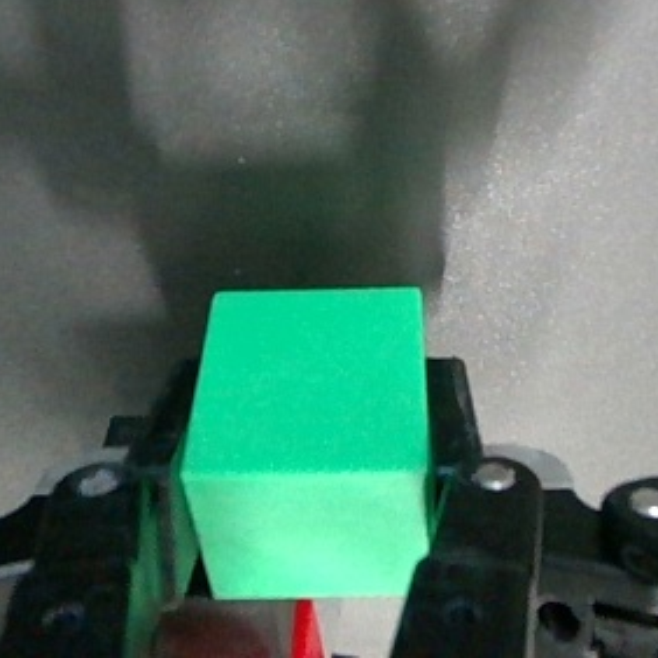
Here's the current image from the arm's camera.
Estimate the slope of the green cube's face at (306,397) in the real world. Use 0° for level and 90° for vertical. 88°
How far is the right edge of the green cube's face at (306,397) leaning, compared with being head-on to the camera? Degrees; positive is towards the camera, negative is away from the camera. 4
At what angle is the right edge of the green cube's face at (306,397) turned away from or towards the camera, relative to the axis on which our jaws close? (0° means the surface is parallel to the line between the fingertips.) 1° away
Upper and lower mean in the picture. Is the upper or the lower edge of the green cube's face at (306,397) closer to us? lower
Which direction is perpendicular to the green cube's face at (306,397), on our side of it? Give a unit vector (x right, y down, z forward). [-0.04, -0.66, -0.75]
